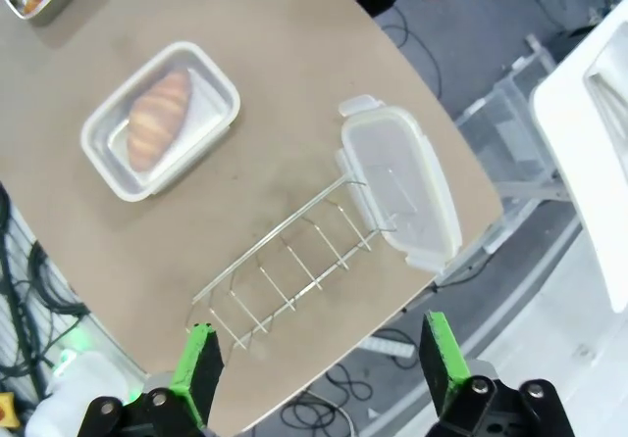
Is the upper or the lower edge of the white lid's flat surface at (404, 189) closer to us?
the upper edge
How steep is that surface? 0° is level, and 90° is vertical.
79 deg
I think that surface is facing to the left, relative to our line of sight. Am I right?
yes
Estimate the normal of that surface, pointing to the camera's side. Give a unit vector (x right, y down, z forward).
x=-0.82, y=0.51, z=-0.28
